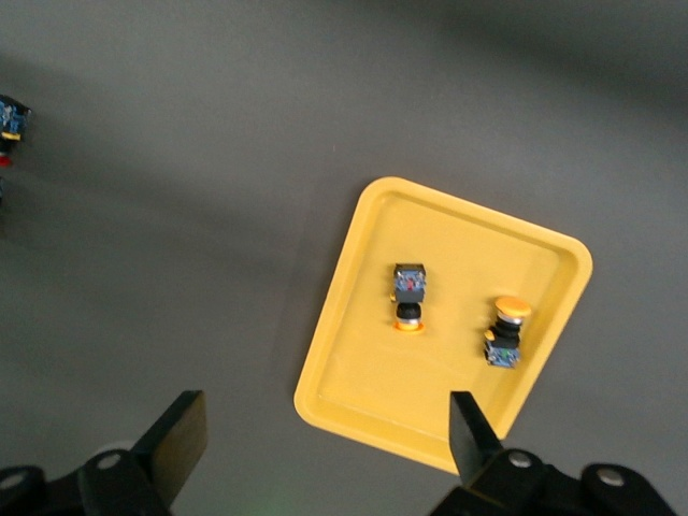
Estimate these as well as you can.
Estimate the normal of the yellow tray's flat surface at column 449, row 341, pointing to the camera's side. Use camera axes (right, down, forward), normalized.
(-0.11, 0.27, -0.96)

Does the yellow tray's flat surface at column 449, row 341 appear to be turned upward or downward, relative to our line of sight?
downward

